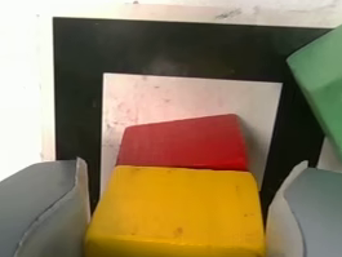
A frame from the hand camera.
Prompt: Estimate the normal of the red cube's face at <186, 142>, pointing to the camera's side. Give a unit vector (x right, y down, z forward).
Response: (-0.07, -0.94, -0.33)

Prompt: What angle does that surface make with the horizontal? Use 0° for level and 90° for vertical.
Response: 89°

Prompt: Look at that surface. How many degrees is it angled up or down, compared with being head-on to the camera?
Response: Up by 69°

